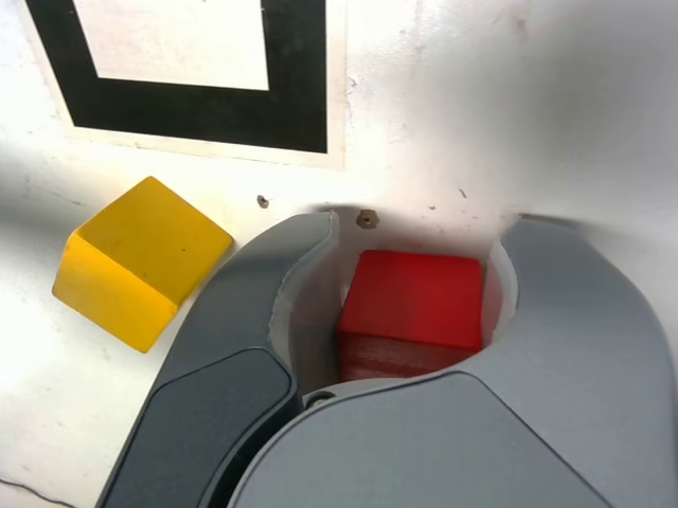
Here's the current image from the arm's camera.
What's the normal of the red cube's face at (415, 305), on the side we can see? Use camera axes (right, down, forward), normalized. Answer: [-0.07, -0.79, -0.60]
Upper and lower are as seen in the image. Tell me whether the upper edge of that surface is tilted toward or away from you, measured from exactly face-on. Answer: Away.
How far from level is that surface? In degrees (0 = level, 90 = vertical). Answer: 89°.
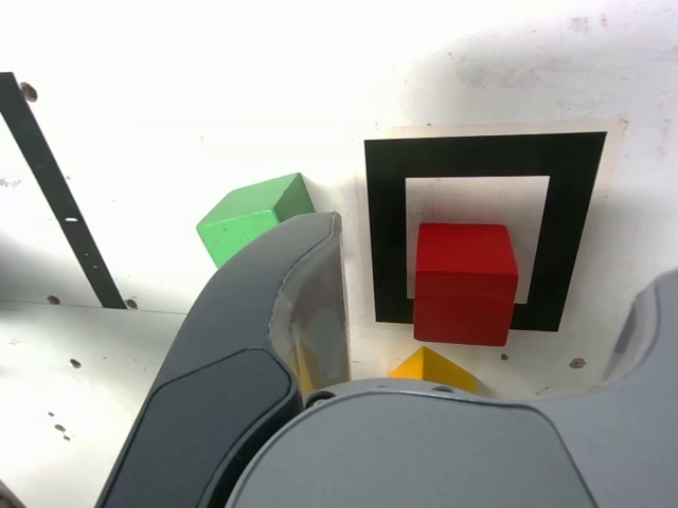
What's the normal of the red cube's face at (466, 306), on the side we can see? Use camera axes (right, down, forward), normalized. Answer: [-0.19, 0.51, -0.84]
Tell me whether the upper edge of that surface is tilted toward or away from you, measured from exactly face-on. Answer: Toward.
